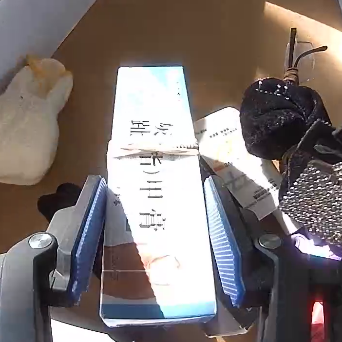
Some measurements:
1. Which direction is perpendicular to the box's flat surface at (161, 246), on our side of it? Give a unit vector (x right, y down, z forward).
x=0.06, y=-0.43, z=-0.90
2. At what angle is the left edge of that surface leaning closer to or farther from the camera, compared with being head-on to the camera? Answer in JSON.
{"direction": "closer", "degrees": 2}
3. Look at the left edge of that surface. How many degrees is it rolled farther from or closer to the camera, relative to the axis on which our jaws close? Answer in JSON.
{"direction": "none", "degrees": 0}
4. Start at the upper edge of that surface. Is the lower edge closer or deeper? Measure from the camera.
Closer
